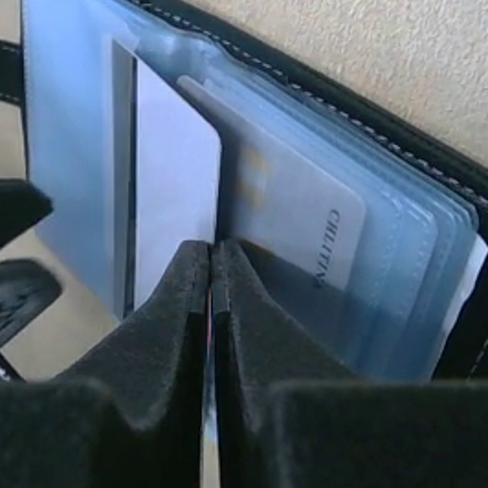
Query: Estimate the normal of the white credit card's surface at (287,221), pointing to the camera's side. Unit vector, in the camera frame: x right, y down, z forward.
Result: [-0.75, 0.30, -0.59]
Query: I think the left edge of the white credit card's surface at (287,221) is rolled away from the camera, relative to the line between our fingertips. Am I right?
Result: Yep.
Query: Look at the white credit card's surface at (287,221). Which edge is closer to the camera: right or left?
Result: Right.
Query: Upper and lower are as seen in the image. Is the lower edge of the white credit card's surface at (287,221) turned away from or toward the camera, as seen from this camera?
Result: Away.
